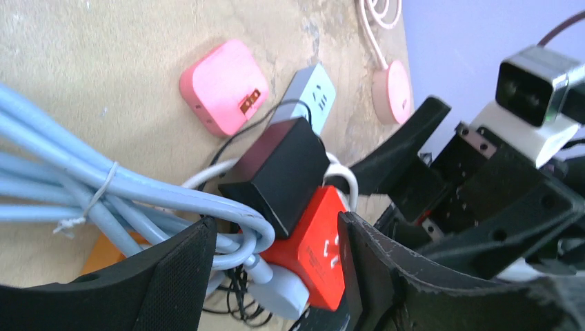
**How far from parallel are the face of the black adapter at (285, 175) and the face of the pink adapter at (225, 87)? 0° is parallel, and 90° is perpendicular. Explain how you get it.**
Normal (right, down, forward): x=0.74, y=-0.21, z=-0.64
Other normal: x=0.77, y=0.01, z=-0.64
Result: 13 degrees

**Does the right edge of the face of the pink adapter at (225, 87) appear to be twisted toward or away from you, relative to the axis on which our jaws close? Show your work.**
Normal (right, down, forward): x=0.77, y=0.01, z=-0.64
Line between the fingertips: x=1.00, y=0.01, z=0.00
Result: away

